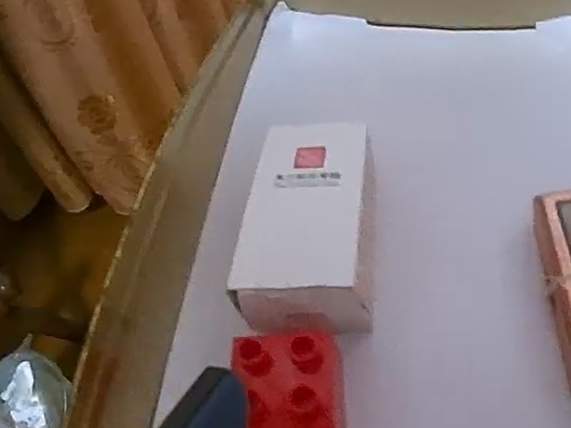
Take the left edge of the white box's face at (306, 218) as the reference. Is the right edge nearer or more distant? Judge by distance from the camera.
Nearer.
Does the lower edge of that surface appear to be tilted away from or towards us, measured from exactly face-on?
Towards.
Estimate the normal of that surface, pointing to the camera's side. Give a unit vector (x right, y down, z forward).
(-0.20, -0.65, -0.73)
